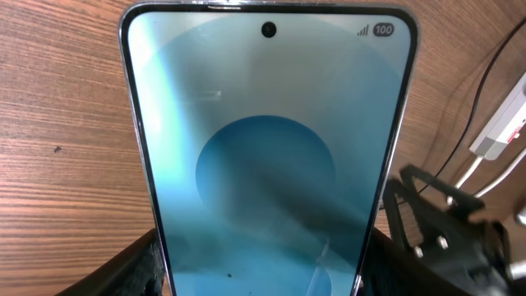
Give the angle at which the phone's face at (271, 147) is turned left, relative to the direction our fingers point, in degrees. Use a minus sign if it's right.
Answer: -1
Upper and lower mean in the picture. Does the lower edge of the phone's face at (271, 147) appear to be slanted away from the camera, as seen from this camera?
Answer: yes
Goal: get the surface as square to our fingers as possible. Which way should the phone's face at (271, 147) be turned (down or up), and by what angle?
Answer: turn it down by 3 deg
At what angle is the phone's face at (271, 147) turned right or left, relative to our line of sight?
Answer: right by 2 deg
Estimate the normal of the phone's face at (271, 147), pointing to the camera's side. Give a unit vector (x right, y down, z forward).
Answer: [0.01, 0.39, -0.92]
